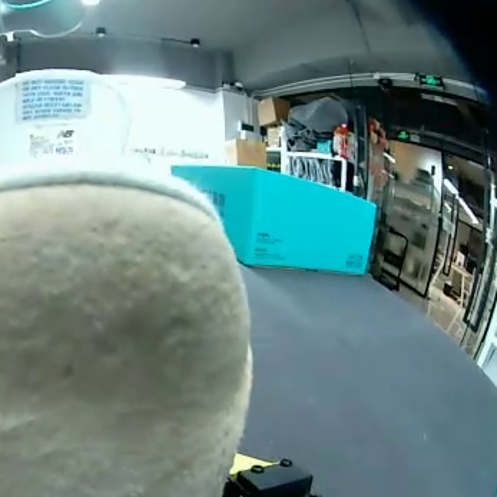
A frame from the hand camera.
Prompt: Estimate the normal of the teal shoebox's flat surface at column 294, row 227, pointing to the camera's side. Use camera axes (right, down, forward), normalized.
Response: x=0.49, y=0.28, z=-0.82

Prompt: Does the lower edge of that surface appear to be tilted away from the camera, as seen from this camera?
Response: yes

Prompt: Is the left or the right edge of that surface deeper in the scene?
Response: the right edge

